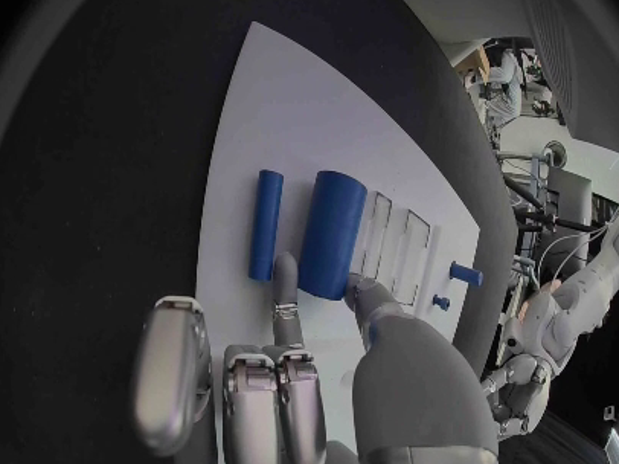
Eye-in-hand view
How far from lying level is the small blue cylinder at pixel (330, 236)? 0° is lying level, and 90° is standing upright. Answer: 6 degrees
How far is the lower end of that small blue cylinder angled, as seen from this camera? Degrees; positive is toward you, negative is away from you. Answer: -1
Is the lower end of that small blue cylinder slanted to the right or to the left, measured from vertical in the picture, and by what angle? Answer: To the left by 13 degrees
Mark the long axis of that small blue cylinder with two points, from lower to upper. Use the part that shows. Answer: (317, 296) and (345, 175)
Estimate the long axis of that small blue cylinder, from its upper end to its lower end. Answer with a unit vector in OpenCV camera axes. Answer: x=-0.26, y=0.97, z=0.02
